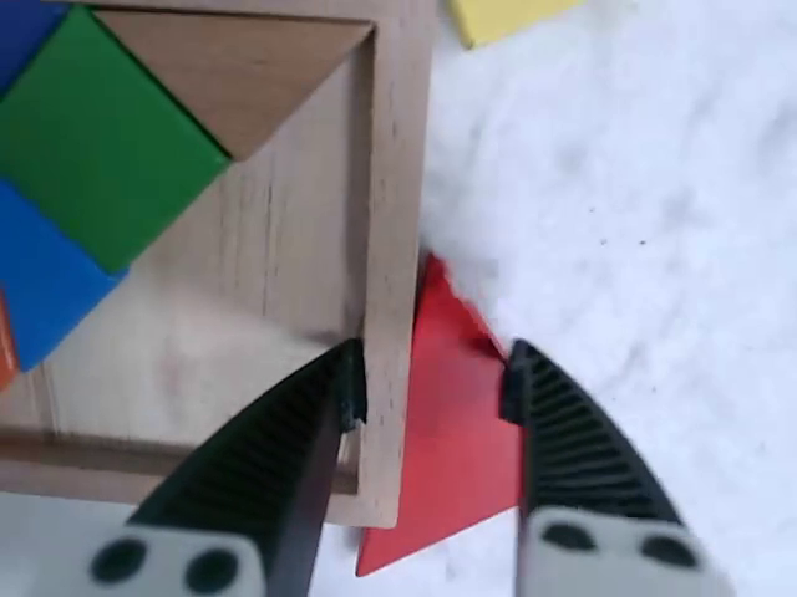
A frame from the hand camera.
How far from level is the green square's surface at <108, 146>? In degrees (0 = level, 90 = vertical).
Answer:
0 degrees
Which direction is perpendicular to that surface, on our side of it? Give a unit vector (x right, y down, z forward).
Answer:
[-0.05, 0.33, -0.94]
